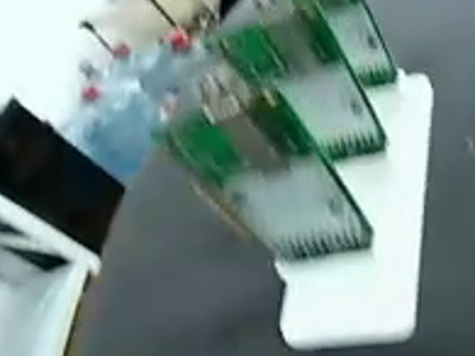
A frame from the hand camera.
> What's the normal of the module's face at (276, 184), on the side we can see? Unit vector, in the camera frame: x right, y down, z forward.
x=-0.17, y=0.69, z=-0.71
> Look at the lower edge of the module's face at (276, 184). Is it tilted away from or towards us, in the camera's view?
Away
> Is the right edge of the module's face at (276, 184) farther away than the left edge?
No
